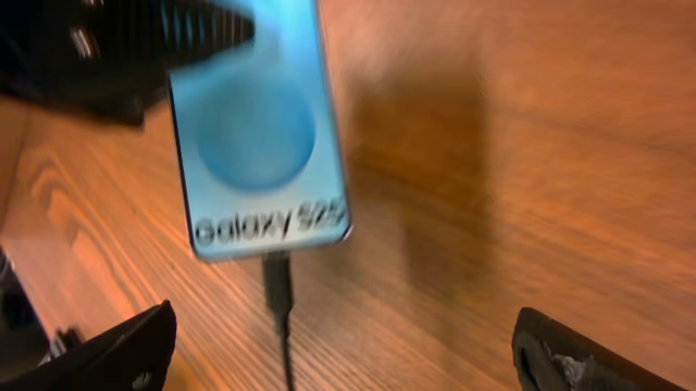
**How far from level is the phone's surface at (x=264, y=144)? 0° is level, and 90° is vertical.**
31°

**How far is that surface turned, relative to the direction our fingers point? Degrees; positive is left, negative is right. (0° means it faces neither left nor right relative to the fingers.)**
3

